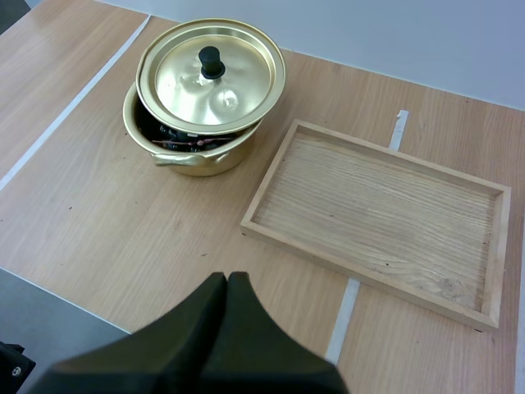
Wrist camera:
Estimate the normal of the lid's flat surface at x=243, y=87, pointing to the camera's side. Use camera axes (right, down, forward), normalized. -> [-0.01, -0.38, -0.93]
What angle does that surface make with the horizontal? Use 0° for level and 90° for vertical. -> 6 deg
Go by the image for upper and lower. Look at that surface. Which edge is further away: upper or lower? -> upper
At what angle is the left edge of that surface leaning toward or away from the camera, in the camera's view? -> 5 deg away
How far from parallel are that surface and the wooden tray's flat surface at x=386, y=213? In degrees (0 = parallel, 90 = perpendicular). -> 5 deg
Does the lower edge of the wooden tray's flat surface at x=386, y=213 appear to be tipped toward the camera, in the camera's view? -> yep
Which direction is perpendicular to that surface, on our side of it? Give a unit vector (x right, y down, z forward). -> [-0.04, -0.46, -0.89]
